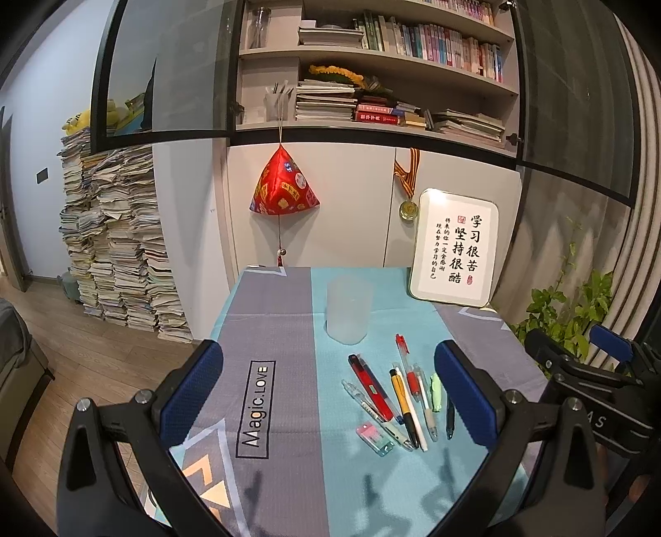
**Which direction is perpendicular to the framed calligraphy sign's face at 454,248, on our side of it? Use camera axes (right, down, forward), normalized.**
[-0.23, 0.03, -0.97]

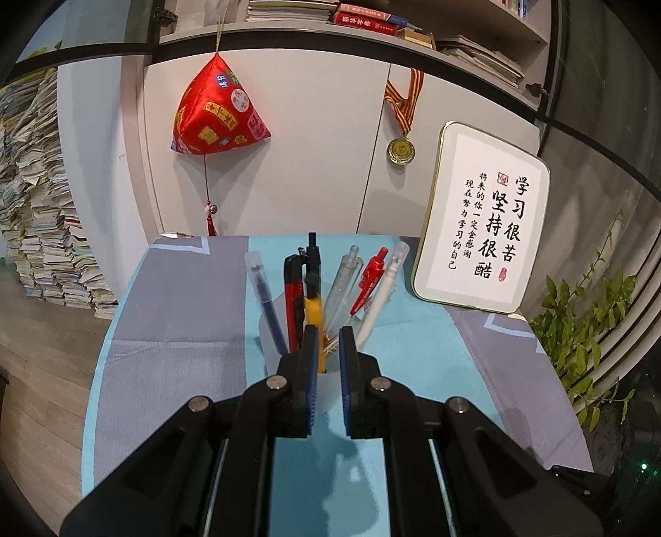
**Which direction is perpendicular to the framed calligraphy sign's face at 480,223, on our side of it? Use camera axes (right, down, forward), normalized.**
[-0.08, 0.26, -0.96]

